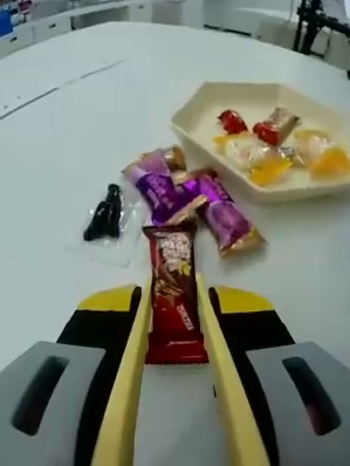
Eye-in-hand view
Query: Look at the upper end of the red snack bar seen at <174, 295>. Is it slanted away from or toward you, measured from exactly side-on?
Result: away from me
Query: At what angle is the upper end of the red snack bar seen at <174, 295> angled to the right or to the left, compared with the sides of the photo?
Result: 1° to the left
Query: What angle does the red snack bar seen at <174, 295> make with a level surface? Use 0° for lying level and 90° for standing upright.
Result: 5°
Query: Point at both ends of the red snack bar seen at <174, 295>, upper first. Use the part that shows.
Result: <173, 224> and <175, 364>
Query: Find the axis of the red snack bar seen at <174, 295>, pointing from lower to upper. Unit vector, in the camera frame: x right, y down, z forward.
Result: [-0.02, -0.79, 0.62]
